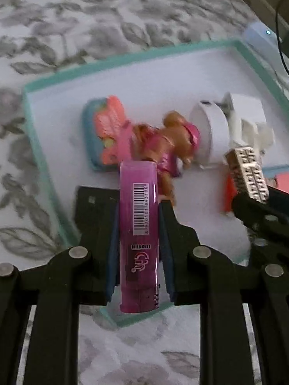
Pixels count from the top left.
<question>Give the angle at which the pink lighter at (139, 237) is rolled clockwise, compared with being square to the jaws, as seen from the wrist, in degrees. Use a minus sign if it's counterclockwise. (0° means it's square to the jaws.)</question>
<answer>0</answer>
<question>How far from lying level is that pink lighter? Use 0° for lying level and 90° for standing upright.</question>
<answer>9°.</answer>
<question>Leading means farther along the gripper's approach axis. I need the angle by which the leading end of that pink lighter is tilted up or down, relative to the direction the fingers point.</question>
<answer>Up by 58°.</answer>
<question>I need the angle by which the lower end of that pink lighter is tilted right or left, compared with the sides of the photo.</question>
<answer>0°.</answer>
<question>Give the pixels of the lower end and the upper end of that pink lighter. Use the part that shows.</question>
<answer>(139, 313) and (139, 160)</answer>
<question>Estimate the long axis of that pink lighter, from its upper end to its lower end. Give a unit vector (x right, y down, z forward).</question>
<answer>[0.01, 0.99, -0.10]</answer>
